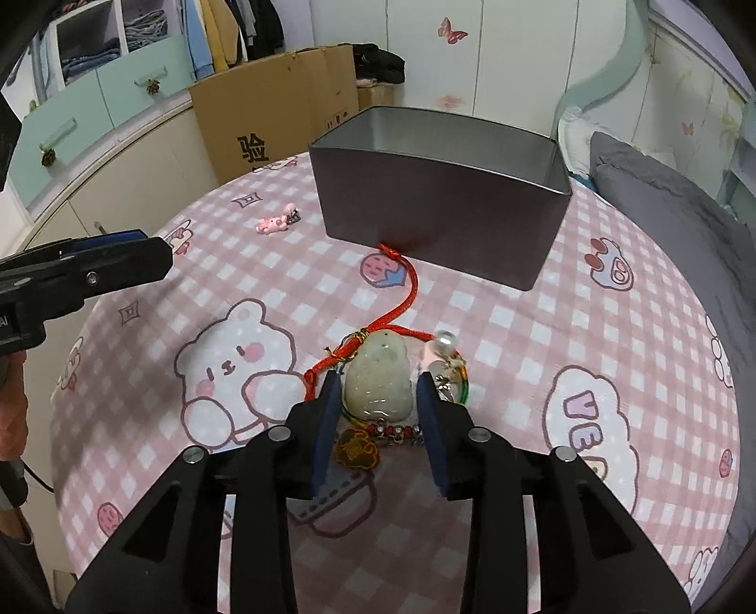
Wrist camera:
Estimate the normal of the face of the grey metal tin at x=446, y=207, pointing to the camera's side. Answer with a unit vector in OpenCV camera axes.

x=-0.40, y=0.75, z=-0.53

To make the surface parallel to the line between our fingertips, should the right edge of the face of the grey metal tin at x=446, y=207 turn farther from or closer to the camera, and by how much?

turn it 24° farther from the camera

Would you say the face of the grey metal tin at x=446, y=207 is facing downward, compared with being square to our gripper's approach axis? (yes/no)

yes

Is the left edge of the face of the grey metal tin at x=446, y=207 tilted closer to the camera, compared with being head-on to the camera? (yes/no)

no

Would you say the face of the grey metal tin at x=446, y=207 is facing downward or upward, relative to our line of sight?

down

